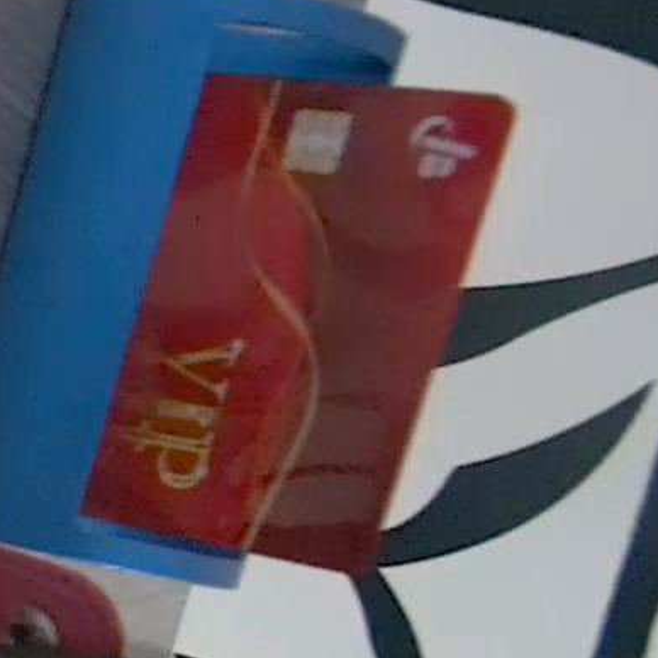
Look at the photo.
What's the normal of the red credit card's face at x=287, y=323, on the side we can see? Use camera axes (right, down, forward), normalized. x=0.45, y=-0.05, z=-0.89
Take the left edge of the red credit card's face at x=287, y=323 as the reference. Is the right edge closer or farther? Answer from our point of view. Farther
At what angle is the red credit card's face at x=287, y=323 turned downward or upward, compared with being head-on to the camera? Up by 4°
